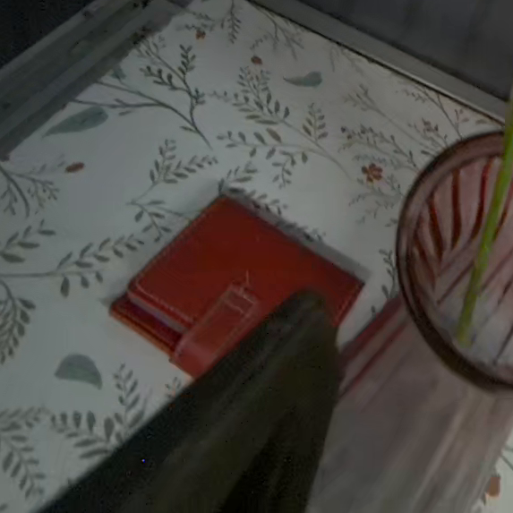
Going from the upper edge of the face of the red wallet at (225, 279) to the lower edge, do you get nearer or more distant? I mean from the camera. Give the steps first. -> Normal (right, down, forward): [0.11, -0.50, -0.86]
Result: nearer
